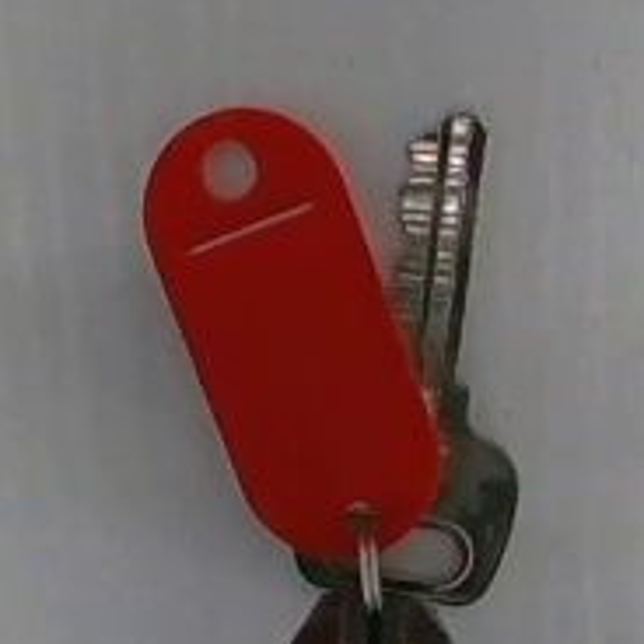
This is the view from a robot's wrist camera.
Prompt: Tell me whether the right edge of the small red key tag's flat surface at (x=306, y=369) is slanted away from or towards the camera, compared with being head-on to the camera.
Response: Towards the camera.

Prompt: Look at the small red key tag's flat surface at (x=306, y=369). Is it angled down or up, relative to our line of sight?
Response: Down.

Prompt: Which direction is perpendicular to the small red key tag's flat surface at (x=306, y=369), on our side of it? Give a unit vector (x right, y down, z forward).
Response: (-0.18, 0.12, -0.98)

